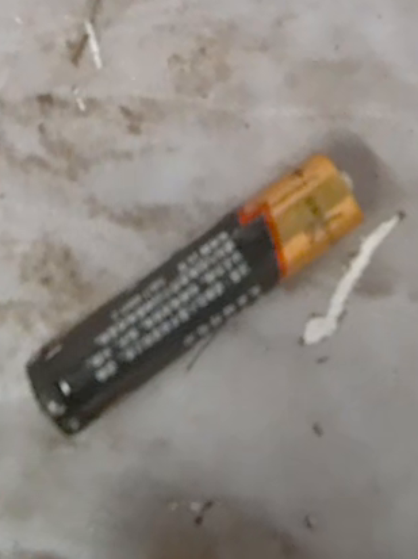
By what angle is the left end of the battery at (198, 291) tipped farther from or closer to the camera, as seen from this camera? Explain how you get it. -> Ends: left (38, 403); right (350, 183)
Axis, right to left (right, down, forward): [-0.84, 0.55, -0.02]
Result: 0 degrees
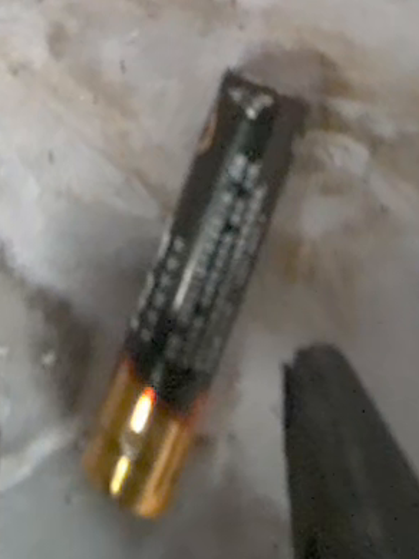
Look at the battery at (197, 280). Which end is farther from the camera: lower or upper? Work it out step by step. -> Ends: upper (266, 84); lower (118, 505)
Axis, lower to upper (right, down, forward): [0.37, -0.89, -0.28]
Result: The lower end
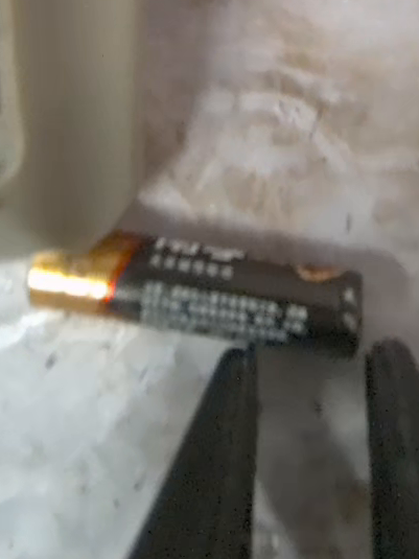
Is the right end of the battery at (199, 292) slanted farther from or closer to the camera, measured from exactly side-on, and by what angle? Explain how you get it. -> Ends: right (362, 318); left (30, 265)
Axis, left to right (right, down, forward): [0.98, 0.16, -0.15]
Result: 10 degrees closer to the camera
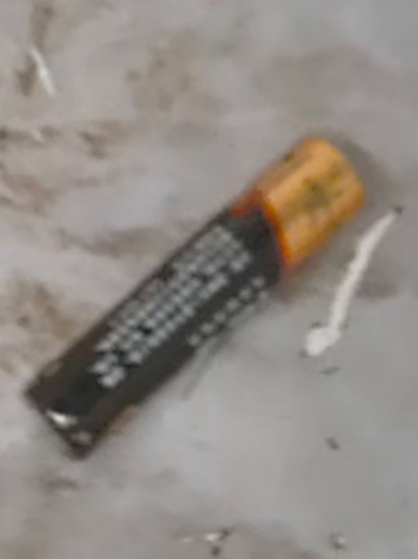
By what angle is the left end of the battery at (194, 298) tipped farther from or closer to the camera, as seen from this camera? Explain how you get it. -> Ends: left (49, 425); right (349, 161)
Axis, right to left (right, down, forward): [-0.73, 0.61, -0.30]
Result: 17 degrees closer to the camera
